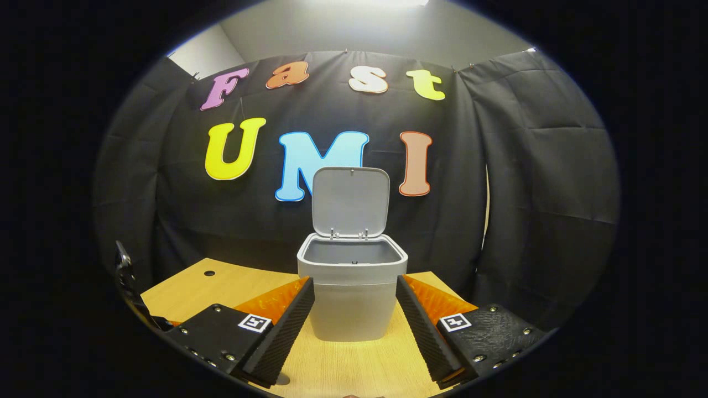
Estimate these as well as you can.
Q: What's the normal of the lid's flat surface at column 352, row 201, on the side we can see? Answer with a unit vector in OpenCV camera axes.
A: (0.07, 0.23, -0.97)
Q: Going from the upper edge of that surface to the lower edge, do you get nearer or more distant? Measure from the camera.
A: more distant
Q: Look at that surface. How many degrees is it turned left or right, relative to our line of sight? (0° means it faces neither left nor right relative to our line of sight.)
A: right by 4°
